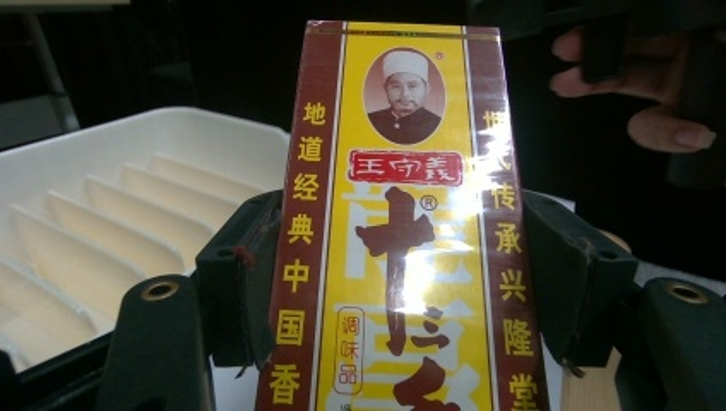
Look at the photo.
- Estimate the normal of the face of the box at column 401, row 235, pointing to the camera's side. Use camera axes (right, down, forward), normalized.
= x=0.01, y=-0.39, z=-0.92
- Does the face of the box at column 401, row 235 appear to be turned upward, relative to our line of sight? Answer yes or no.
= Yes
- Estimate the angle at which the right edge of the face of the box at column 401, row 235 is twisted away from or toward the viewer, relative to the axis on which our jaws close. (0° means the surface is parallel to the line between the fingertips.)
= Away by 1 degree
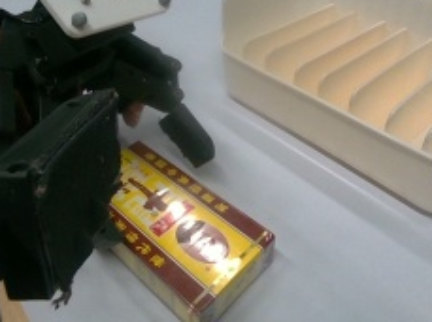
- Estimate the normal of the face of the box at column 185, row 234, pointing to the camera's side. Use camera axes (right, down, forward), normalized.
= x=-0.02, y=-0.74, z=-0.68
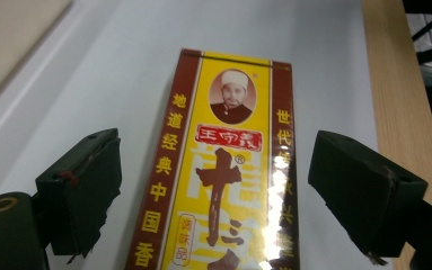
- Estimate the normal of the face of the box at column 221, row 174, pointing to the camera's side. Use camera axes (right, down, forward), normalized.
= x=0.12, y=-0.49, z=-0.87
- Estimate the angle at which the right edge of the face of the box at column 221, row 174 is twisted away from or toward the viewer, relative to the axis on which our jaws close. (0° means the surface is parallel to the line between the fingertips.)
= Away by 2 degrees
